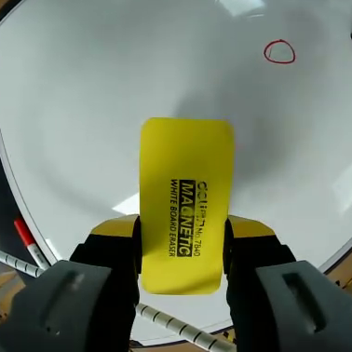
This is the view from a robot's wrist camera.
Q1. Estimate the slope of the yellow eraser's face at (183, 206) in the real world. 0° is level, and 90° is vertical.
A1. 3 degrees

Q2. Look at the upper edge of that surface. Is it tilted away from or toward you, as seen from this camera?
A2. toward me

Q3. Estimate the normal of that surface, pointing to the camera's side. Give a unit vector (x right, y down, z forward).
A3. x=-0.02, y=0.13, z=-0.99

